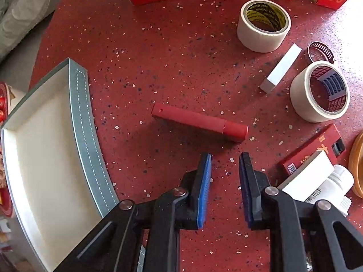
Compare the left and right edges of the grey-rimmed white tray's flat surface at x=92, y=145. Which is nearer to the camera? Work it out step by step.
Normal (right, down, forward): [0.94, -0.33, -0.08]
Result: Left

